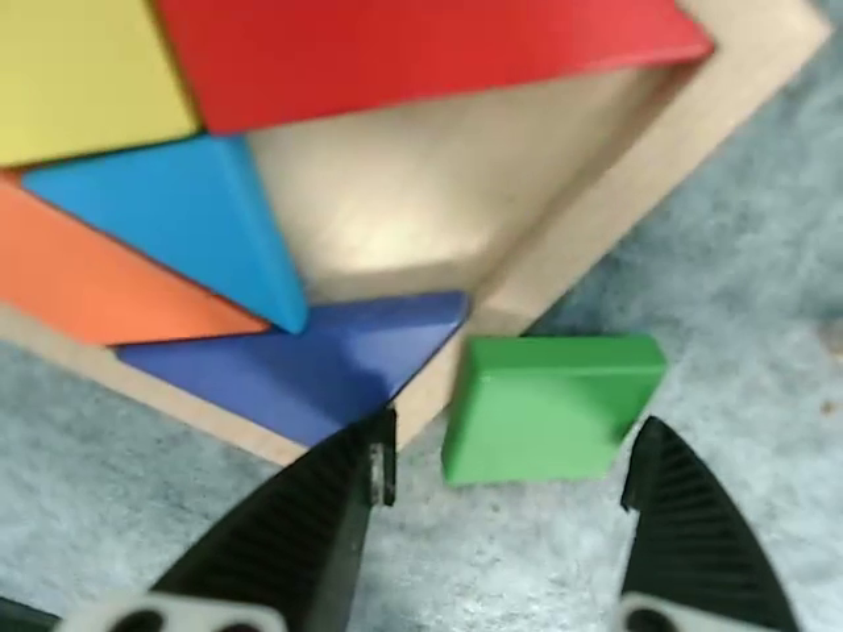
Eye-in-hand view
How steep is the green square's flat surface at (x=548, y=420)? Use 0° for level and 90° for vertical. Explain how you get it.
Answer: Normal (right, down, forward): (0.09, 0.65, -0.75)
Up: (-0.09, 0.59, -0.80)
Result: 11°
